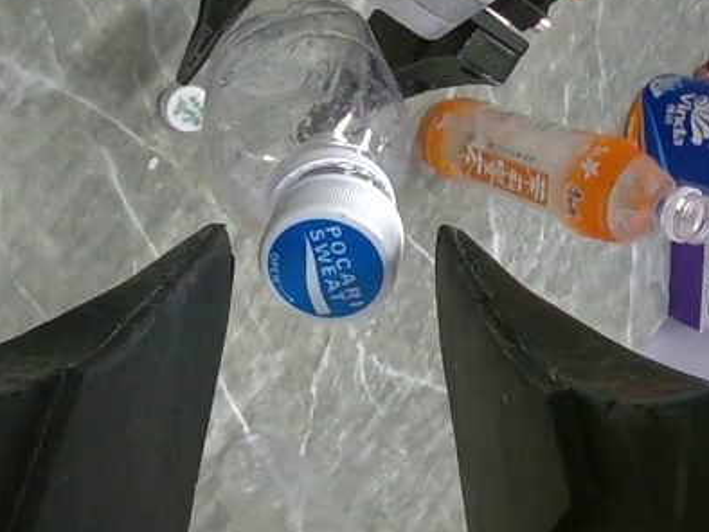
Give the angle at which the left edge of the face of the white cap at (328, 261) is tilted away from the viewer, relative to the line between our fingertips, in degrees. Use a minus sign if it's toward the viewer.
1
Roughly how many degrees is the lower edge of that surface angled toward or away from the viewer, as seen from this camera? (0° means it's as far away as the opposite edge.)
32° away
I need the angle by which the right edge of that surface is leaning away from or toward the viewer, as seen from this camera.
4° toward
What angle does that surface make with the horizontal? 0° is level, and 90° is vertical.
33°
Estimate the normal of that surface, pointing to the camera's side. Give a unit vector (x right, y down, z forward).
(-0.03, 0.54, -0.84)
